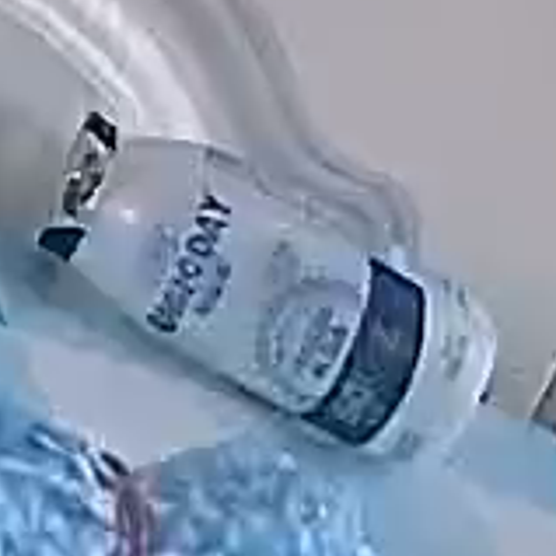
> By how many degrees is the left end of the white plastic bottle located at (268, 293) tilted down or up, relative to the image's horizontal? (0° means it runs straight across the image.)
up by 29°
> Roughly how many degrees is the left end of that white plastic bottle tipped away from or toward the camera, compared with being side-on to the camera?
toward by 4°
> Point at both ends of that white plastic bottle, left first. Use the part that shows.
(56, 181) and (475, 412)
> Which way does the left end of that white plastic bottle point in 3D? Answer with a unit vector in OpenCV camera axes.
x=-0.89, y=-0.45, z=-0.07
